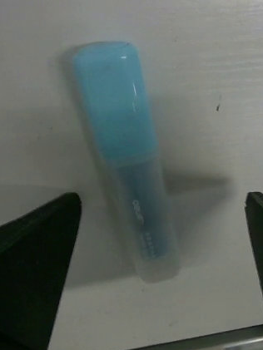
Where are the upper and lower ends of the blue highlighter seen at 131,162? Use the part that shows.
100,42 and 162,280
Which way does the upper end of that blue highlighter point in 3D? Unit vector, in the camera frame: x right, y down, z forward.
(-0.21, -0.81, -0.55)
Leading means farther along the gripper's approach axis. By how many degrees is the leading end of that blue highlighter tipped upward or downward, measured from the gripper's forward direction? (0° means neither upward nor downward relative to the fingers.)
up by 73 degrees
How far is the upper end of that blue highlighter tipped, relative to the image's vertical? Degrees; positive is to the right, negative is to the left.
-15
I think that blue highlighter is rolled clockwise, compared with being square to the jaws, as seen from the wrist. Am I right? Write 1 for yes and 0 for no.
0
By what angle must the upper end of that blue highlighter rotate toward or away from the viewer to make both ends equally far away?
turn it away from the viewer by 36 degrees
